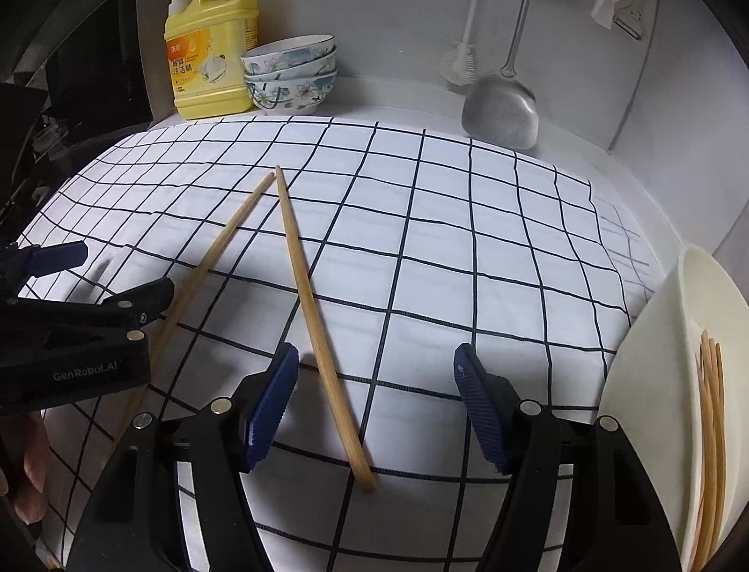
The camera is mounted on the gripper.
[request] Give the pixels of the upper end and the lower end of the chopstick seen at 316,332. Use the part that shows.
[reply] 279,166 and 370,492
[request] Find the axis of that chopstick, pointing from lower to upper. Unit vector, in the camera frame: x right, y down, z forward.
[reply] (-0.34, -0.78, 0.54)
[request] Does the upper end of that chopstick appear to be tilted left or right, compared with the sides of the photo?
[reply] left
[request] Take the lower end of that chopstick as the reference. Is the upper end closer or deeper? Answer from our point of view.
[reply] deeper
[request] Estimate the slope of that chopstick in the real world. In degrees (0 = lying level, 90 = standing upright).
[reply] 0 deg
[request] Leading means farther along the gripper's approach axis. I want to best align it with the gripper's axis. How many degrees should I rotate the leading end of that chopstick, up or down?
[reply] turn it down by 40 deg
